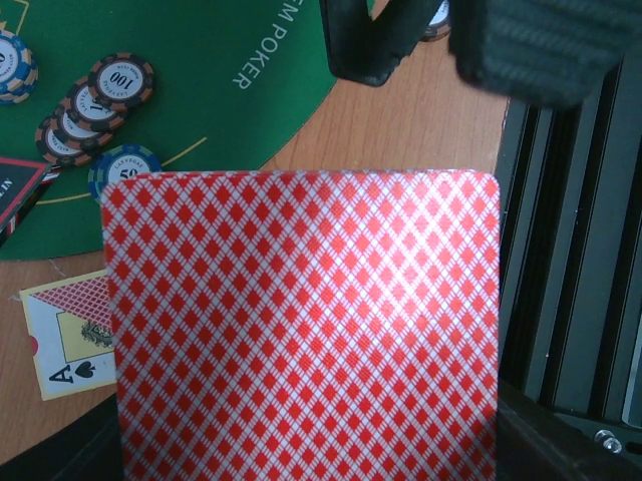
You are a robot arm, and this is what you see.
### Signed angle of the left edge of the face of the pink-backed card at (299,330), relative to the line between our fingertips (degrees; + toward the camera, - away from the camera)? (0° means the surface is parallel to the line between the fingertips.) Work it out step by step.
Normal (right, down, forward): x=0.09, y=0.05, z=-0.99
Line between the fingertips: x=1.00, y=0.00, z=0.00
Result: 5

